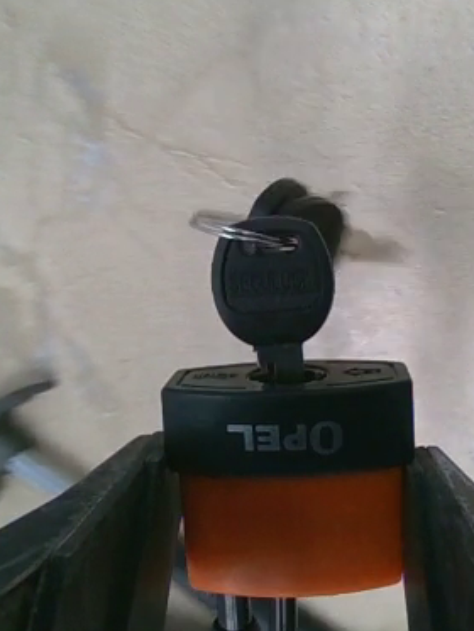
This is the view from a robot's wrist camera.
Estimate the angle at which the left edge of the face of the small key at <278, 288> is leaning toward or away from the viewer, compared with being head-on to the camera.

3° away

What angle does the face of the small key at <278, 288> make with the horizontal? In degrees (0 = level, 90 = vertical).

22°

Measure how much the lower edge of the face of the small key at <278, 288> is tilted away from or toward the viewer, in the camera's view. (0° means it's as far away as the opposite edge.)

2° away

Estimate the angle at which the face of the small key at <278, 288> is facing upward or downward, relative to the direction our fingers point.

42° up

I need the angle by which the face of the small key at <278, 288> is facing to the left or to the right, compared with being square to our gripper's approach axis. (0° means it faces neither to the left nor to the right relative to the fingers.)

1° right

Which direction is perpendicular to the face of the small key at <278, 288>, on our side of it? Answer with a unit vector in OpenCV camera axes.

x=-0.11, y=0.07, z=-0.99

